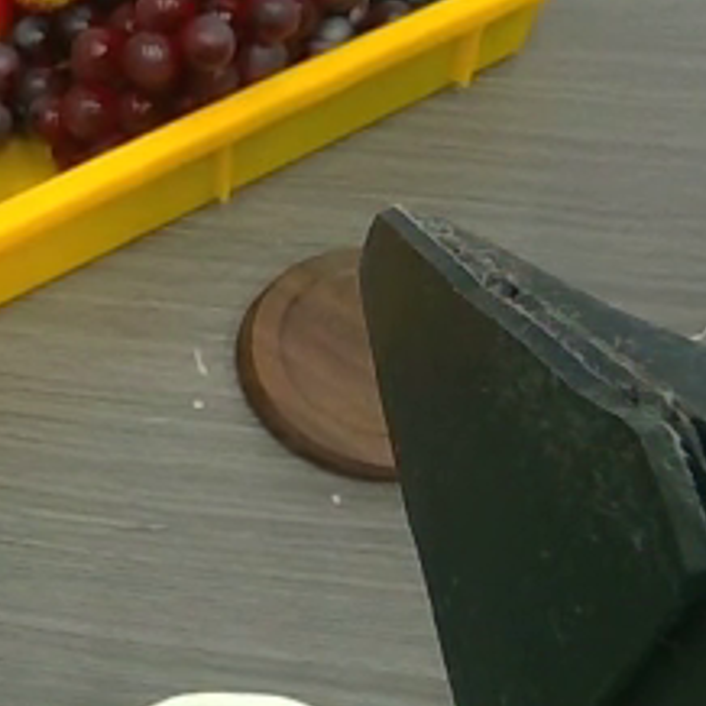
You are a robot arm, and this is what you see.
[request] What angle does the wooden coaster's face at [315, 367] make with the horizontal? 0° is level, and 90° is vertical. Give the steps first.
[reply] Normal (right, down, forward): [0.17, -0.57, -0.80]
Up: [0.15, -0.56, -0.82]
Result: 2 deg
